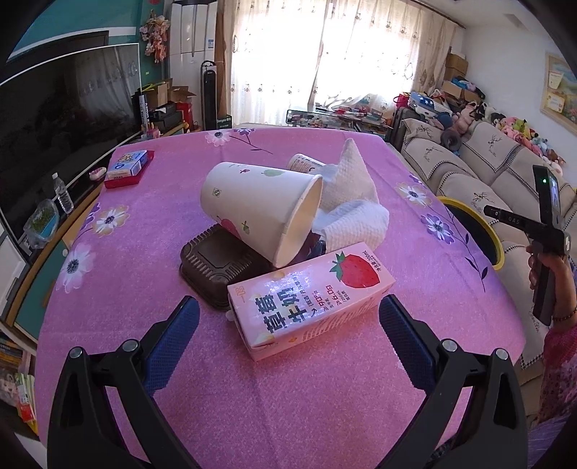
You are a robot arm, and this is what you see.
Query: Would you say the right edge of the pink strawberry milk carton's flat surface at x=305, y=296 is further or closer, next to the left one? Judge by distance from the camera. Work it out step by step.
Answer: Normal (right, down, forward): x=0.09, y=-0.70, z=-0.71
Result: Further
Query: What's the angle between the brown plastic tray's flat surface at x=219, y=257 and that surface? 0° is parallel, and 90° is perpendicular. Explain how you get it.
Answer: Normal (right, down, forward): x=0.09, y=-0.67, z=-0.74
Other normal: x=0.09, y=-0.70, z=-0.71
Result: 3 deg
